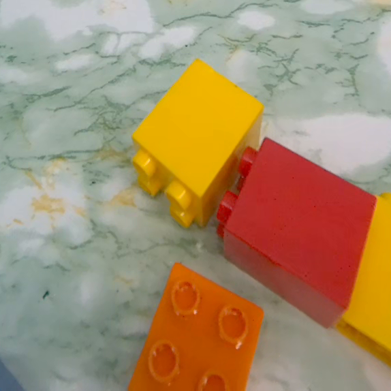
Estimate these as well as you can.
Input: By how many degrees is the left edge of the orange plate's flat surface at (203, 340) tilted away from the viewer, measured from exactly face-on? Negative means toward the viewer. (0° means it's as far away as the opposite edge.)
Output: 0
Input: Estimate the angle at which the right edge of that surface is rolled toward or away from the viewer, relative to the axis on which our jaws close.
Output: toward the viewer by 2°
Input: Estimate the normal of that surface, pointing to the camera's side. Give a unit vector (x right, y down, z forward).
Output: [0.00, -0.33, -0.95]
